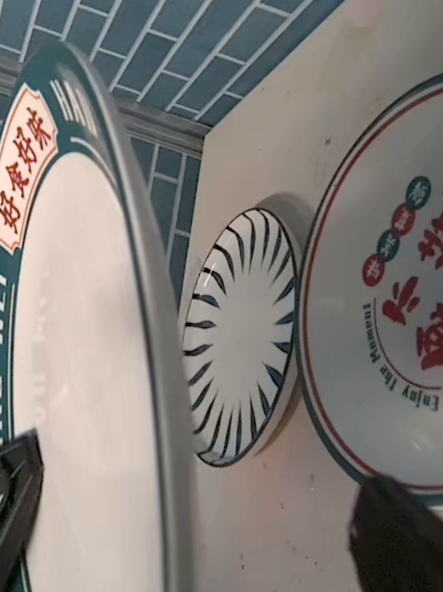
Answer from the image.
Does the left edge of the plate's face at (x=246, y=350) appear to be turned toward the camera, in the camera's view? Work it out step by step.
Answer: Normal (right, down, forward): (-0.89, -0.22, -0.40)
Result: no
